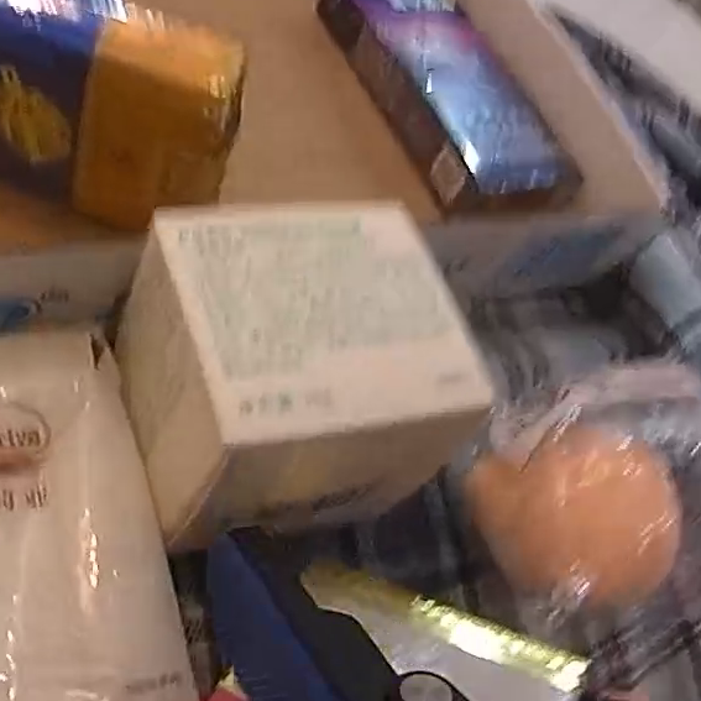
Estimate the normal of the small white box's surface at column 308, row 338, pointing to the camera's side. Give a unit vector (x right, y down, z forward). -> (0.42, -0.51, -0.75)
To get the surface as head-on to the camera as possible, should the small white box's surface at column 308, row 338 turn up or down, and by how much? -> turn it down by 34 deg
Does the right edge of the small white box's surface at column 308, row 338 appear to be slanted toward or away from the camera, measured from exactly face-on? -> away
